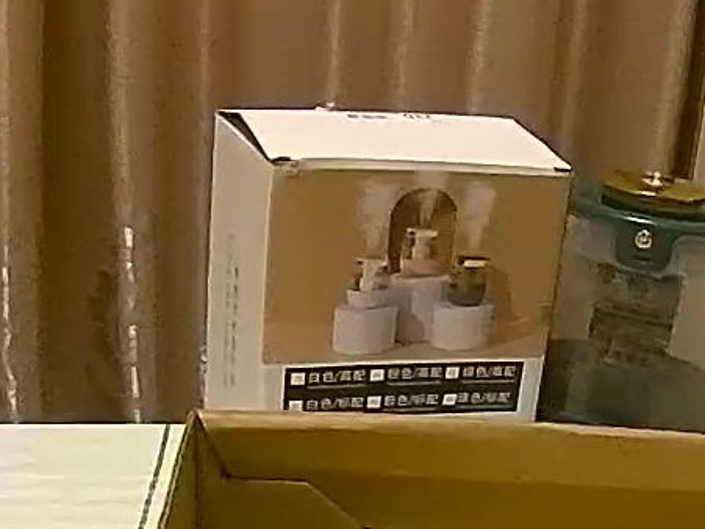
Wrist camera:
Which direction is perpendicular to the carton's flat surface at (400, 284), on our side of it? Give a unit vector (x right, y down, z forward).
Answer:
[0.26, 0.28, -0.93]
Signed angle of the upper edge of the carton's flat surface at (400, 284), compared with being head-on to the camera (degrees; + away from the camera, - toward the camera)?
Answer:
-18
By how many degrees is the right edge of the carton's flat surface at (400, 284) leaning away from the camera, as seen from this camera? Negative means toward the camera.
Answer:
18
